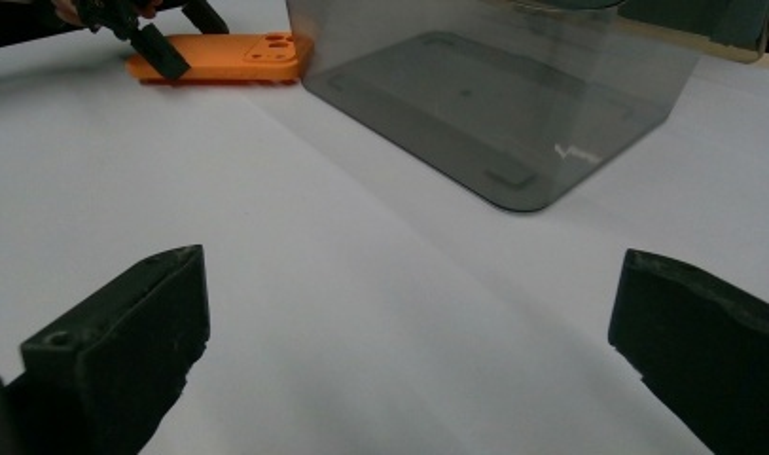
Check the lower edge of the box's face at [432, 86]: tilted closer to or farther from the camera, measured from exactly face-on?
farther
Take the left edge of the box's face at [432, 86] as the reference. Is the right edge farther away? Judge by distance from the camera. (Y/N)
N
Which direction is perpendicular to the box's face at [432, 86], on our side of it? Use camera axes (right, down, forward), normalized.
x=-0.75, y=0.50, z=-0.44
